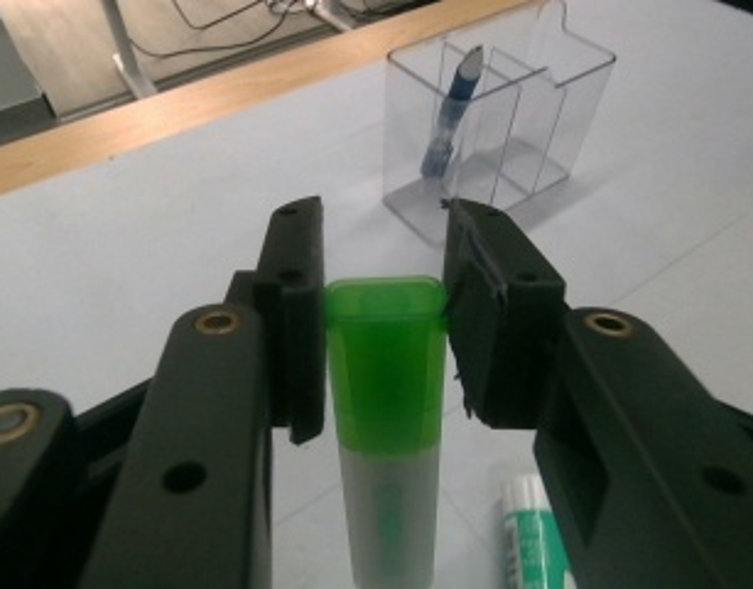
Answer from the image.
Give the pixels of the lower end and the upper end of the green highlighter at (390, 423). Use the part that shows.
(397, 587) and (383, 278)
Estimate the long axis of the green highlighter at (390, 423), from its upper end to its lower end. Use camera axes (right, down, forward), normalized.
[0.05, 0.88, 0.47]
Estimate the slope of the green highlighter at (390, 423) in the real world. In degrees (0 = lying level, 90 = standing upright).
67 degrees
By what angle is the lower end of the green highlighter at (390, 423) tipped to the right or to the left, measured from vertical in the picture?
3 degrees right
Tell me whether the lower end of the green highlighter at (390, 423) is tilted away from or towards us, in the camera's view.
away
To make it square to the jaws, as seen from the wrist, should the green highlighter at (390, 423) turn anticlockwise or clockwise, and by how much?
turn it 4 degrees clockwise
